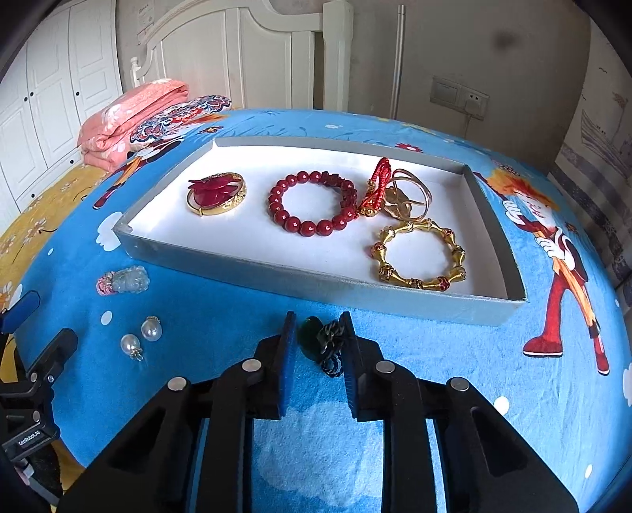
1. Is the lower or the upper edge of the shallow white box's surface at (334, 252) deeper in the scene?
the upper edge
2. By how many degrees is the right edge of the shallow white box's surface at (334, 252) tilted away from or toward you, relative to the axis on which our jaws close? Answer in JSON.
{"direction": "none", "degrees": 0}
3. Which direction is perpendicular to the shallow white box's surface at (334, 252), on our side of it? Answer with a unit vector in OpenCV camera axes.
x=-0.01, y=-0.63, z=-0.78
